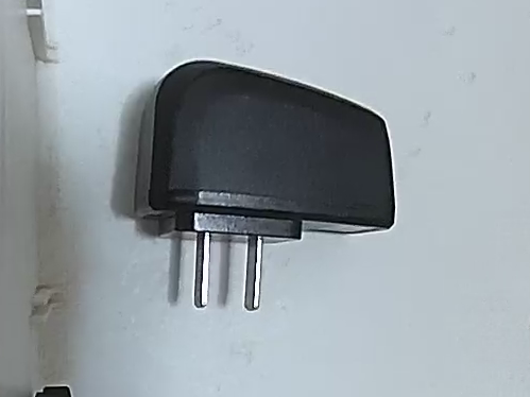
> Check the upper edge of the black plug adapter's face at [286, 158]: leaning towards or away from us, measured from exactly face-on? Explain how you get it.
Normal (right, down, forward): x=0.42, y=-0.13, z=-0.90
Result: Away from us
